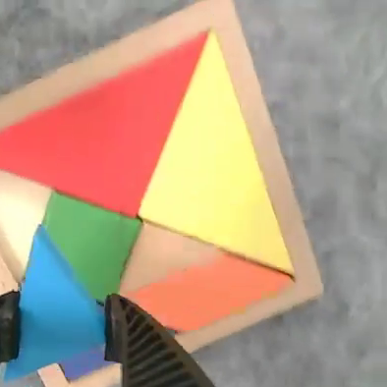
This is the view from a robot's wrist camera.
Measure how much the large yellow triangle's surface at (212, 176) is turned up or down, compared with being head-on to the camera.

down by 6 deg

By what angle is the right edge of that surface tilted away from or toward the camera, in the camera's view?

away by 23 deg

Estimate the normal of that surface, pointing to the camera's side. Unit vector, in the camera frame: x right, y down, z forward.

[0.35, 0.13, -0.93]

